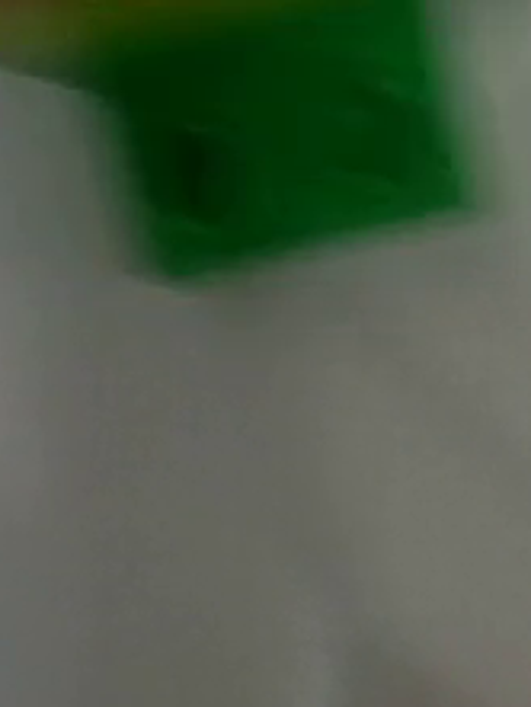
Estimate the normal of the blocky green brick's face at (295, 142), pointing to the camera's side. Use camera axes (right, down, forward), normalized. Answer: [-0.18, 0.39, -0.90]
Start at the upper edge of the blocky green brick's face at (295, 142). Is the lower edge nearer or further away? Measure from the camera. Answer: further away
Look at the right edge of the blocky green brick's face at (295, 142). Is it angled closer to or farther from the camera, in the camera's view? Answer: closer
